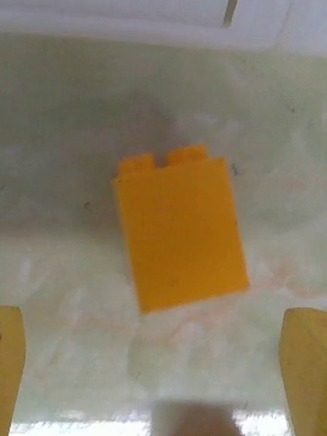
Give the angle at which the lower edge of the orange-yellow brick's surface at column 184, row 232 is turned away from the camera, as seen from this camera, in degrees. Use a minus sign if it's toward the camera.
6
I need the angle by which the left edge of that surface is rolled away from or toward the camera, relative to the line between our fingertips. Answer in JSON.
{"direction": "toward", "degrees": 7}
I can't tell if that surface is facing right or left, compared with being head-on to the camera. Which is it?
Right.
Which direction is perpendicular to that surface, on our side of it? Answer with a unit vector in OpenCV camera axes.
x=0.14, y=0.08, z=-0.99
